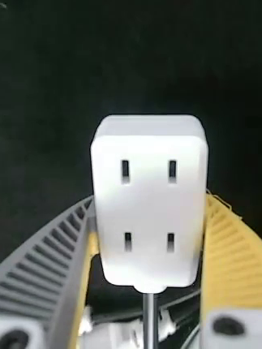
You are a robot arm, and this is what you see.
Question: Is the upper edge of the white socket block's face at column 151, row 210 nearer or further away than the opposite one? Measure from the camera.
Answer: Nearer.

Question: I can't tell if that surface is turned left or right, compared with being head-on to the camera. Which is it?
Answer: Left.

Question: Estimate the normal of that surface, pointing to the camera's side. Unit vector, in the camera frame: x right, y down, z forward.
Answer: [-0.18, 0.45, -0.88]

